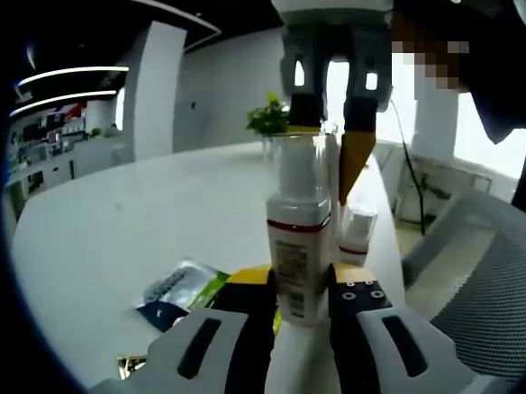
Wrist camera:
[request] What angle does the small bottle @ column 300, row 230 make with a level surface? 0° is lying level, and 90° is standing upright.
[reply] 83°.
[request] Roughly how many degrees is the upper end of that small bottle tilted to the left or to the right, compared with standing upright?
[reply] Left by 6°.
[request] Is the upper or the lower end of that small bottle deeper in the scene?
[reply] Lower.
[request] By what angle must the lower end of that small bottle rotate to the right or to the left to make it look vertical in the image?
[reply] 0°.
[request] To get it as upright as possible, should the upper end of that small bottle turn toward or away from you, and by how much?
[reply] Turn it toward me by 3°.
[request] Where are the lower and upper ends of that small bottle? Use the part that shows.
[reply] column 299, row 325 and column 300, row 133
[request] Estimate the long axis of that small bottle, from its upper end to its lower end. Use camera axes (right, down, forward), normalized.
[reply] x=0.05, y=0.96, z=0.29
